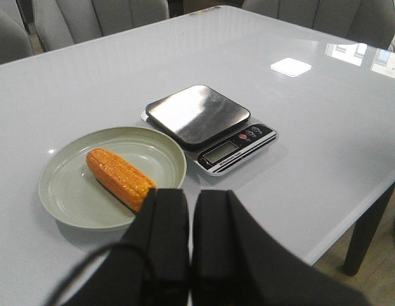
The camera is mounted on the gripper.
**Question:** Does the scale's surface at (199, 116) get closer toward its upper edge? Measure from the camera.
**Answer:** No.

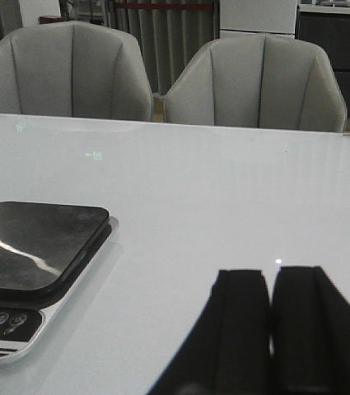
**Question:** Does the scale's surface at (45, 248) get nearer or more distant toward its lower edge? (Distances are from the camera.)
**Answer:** Nearer.

